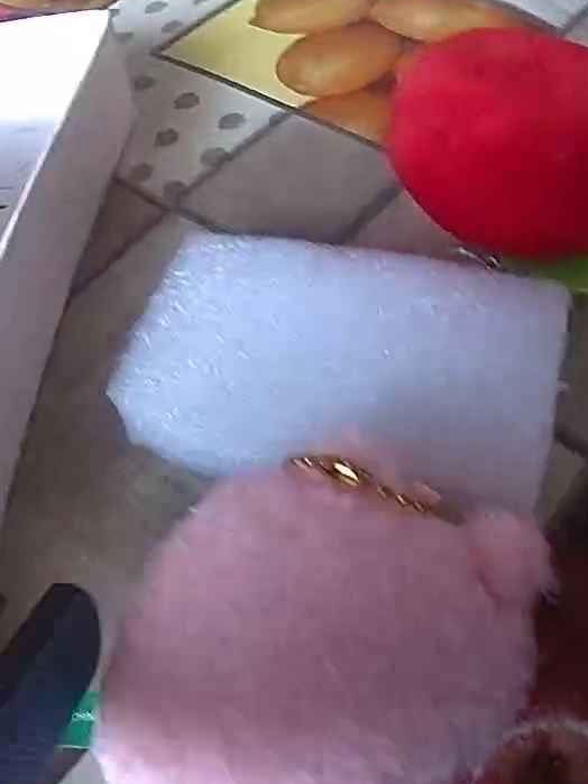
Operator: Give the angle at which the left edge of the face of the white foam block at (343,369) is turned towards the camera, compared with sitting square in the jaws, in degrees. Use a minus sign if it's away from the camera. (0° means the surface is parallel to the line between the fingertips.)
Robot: -2
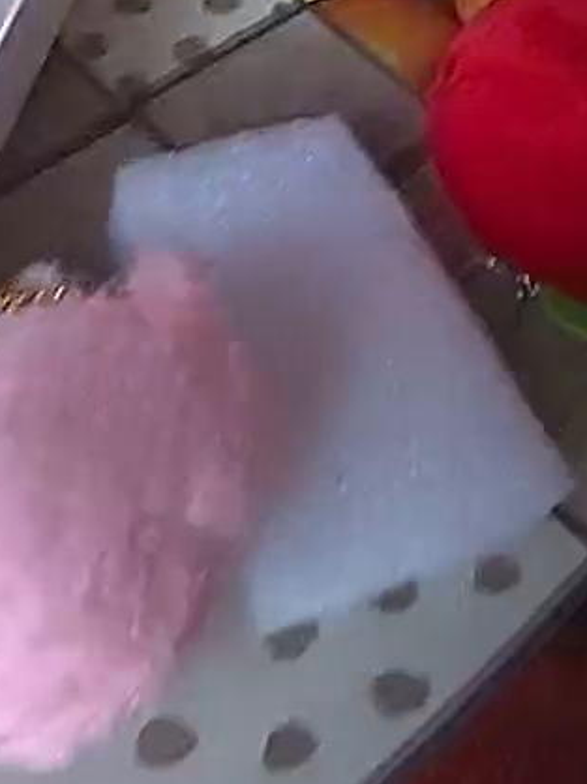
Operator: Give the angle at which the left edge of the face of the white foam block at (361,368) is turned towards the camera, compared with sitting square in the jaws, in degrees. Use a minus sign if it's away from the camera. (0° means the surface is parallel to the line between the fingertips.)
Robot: 5
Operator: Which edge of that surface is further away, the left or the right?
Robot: Right
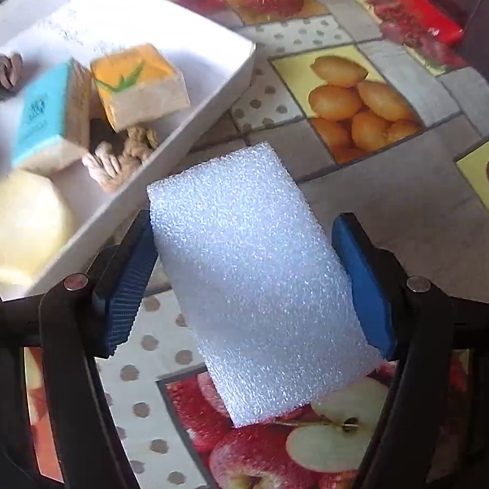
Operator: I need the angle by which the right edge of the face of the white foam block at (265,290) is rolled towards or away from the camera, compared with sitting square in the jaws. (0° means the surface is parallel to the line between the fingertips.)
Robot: Towards by 6 deg
